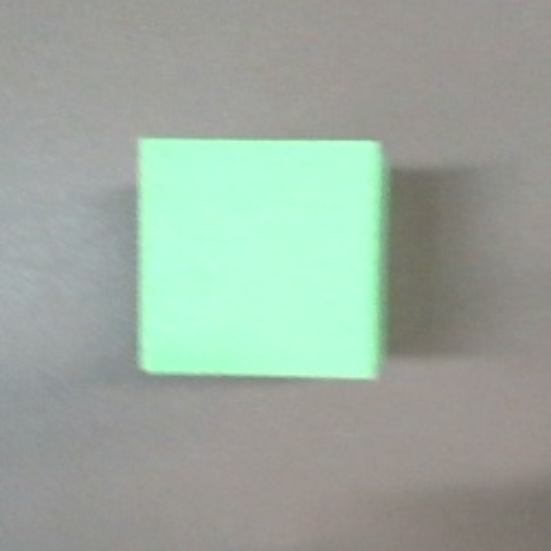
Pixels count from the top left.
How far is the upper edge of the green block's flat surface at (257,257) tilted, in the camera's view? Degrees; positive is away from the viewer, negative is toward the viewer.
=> 2
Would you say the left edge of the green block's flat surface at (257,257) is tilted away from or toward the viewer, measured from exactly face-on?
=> away
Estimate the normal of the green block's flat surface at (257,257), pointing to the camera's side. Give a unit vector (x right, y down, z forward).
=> [-0.16, -0.02, -0.99]
